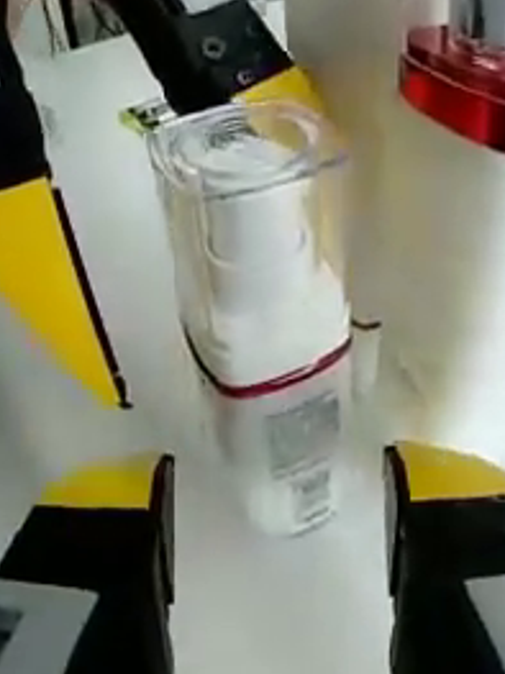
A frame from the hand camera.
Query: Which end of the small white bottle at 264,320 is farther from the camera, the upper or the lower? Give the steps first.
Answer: Ends: lower 299,533; upper 232,105
Axis, upper to lower (right, down, forward): (0.13, 0.74, 0.66)
Result: Lower.
